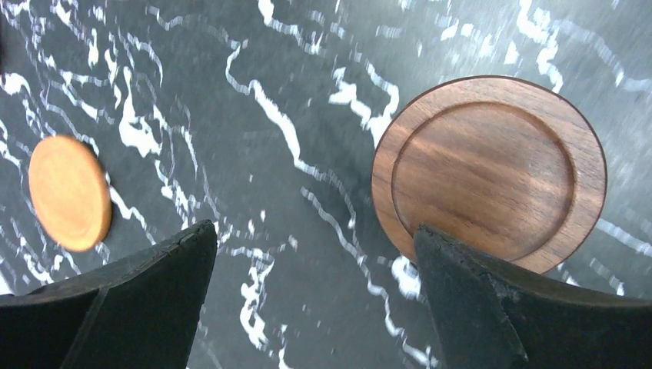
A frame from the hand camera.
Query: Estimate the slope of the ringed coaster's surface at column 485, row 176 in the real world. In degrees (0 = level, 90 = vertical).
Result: 3°.
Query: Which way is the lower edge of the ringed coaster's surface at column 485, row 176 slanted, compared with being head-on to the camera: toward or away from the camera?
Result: Away.
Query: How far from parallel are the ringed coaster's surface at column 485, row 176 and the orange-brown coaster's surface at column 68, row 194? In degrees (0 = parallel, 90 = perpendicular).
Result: 2°.
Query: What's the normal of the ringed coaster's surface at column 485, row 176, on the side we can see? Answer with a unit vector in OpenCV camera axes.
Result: (-0.35, 0.21, -0.92)
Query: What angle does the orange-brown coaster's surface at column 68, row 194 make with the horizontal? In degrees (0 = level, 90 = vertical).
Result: 1°.
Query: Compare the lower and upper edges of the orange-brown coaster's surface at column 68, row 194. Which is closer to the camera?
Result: Upper.
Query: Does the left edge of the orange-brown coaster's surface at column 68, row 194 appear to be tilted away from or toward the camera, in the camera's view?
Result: Away.
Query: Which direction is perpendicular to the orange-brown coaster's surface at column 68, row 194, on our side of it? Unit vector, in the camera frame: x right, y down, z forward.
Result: (-0.35, 0.17, -0.92)
